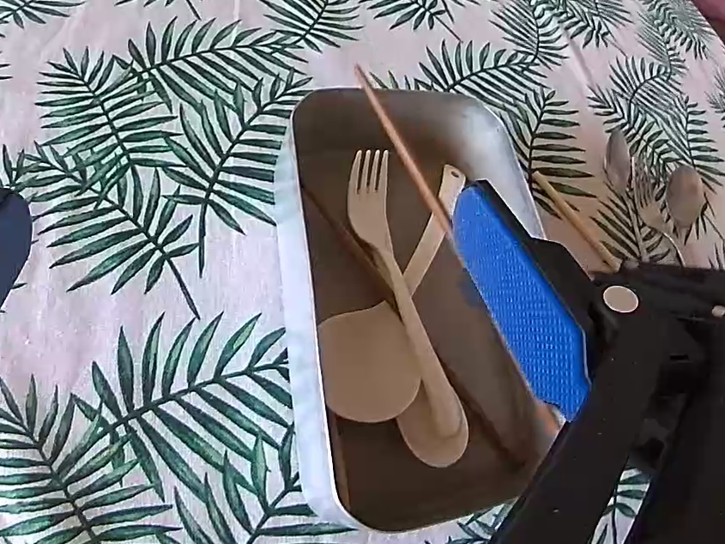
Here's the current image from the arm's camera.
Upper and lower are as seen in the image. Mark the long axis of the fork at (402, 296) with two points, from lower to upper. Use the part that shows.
(454, 435) and (345, 156)

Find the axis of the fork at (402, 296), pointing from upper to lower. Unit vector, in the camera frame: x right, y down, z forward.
x=0.33, y=0.89, z=-0.31

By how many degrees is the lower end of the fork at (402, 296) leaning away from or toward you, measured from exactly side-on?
toward me by 15°

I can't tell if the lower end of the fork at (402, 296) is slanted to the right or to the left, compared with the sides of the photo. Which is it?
to the right

